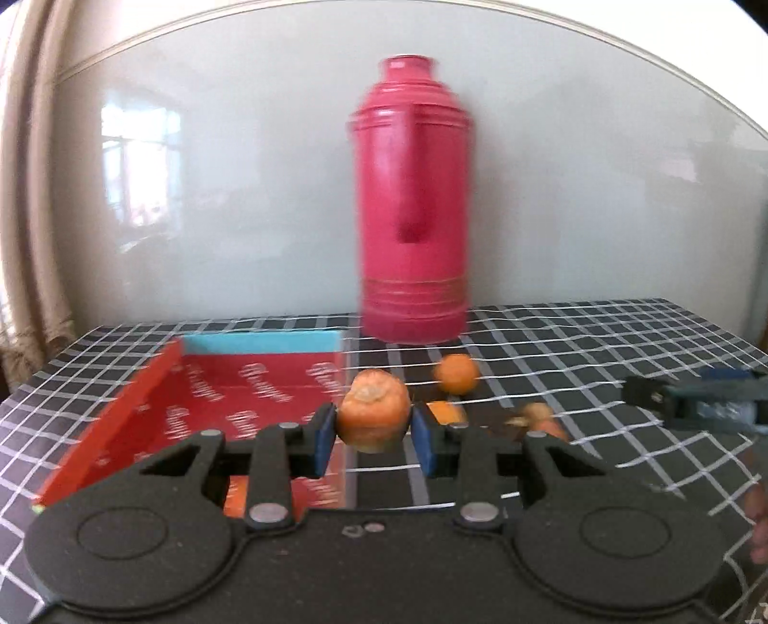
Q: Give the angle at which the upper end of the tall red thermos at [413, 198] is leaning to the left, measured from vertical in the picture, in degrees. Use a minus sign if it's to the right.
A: 2
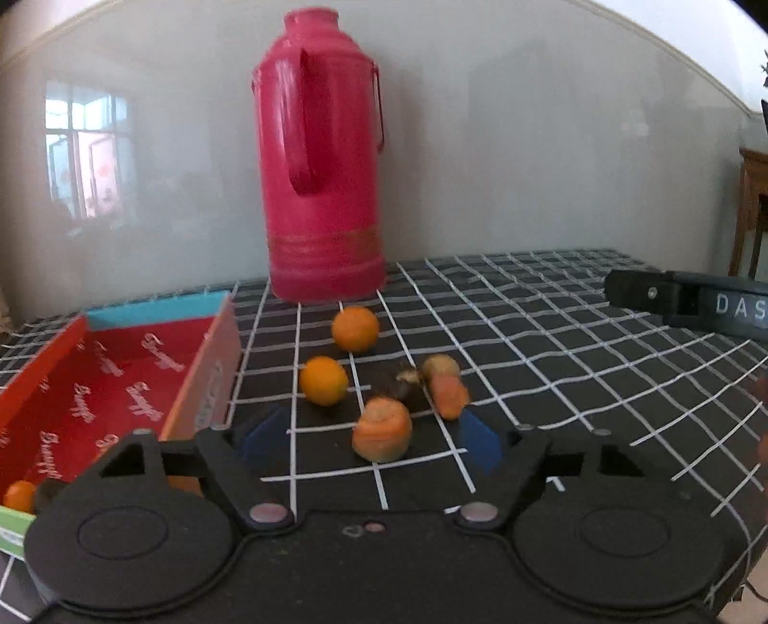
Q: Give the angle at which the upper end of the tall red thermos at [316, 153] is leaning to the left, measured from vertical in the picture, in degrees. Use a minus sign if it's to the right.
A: 4
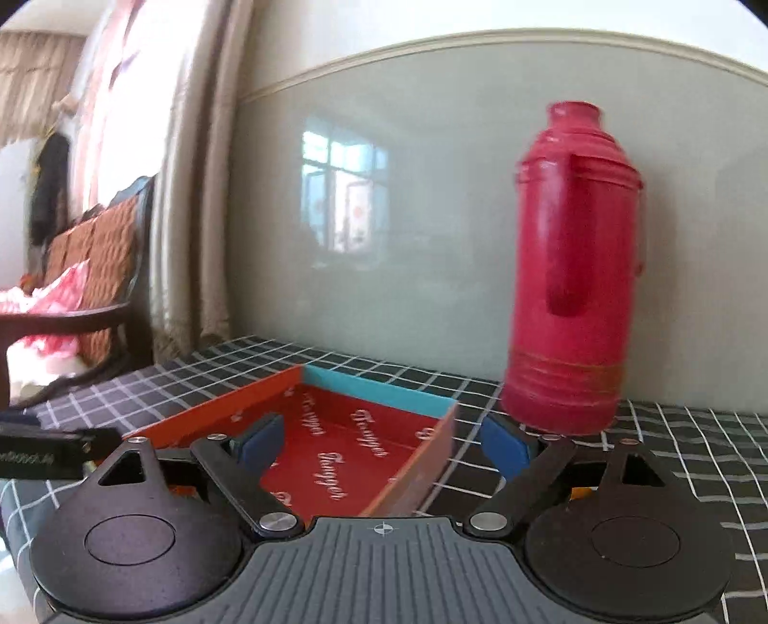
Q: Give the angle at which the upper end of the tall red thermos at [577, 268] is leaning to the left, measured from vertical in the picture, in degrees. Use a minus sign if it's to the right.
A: -3
